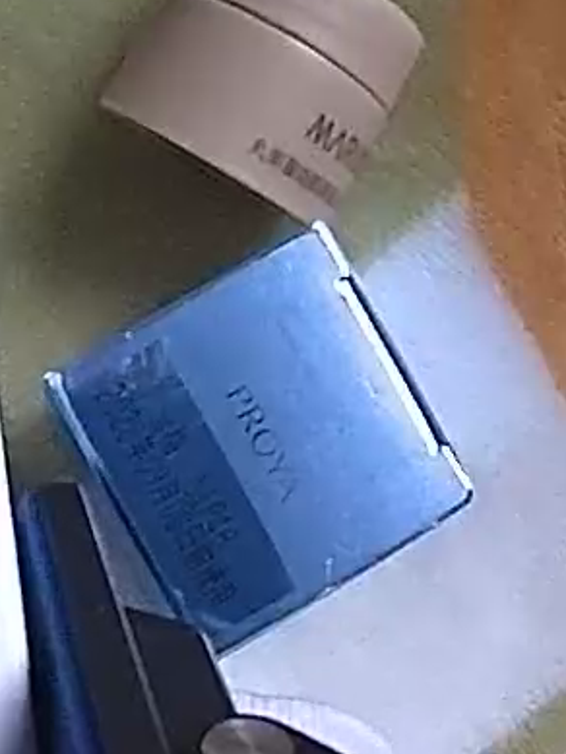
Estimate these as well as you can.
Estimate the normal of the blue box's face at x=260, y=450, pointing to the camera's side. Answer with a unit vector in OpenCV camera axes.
x=0.09, y=-0.09, z=-0.99
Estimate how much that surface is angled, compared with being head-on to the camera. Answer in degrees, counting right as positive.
4
